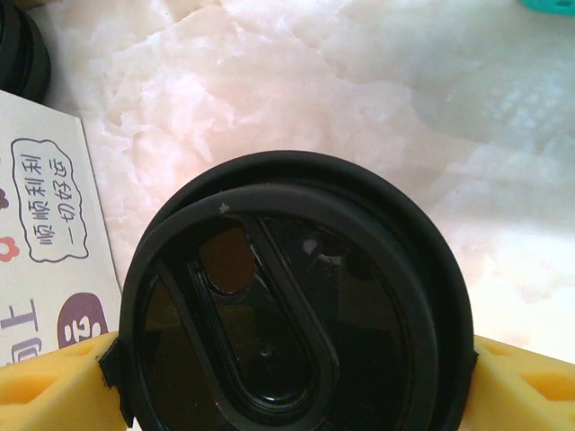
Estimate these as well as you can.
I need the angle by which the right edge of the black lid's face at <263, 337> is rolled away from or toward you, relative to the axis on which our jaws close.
toward me by 18°

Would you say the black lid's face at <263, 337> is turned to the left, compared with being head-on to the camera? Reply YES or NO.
YES

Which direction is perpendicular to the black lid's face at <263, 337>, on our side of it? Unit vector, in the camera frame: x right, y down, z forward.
(-0.30, 0.00, -0.95)

